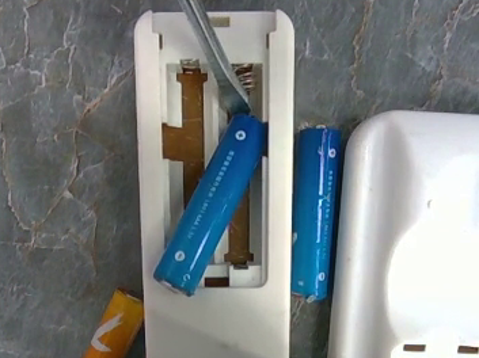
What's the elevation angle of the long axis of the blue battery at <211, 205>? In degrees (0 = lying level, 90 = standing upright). 11 deg.
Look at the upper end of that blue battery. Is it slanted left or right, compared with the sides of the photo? Right.
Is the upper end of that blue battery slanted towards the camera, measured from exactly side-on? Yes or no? No.
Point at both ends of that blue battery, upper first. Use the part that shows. <252, 116> and <173, 290>
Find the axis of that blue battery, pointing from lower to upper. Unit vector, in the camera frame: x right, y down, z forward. [0.41, -0.88, 0.22]
